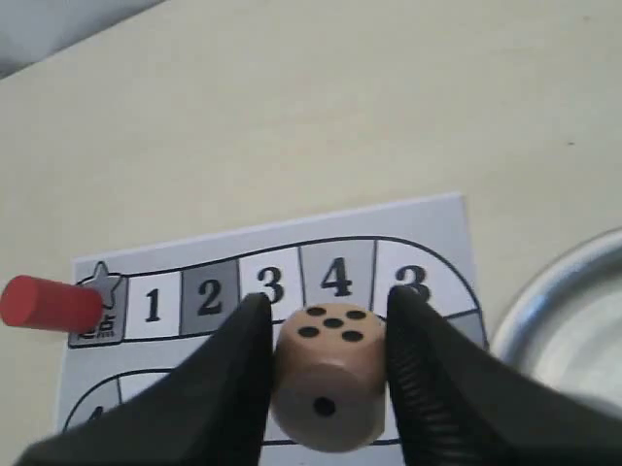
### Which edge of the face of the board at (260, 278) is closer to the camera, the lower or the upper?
lower

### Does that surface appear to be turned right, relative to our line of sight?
no

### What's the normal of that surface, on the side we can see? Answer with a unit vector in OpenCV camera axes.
[-0.39, -0.26, -0.88]

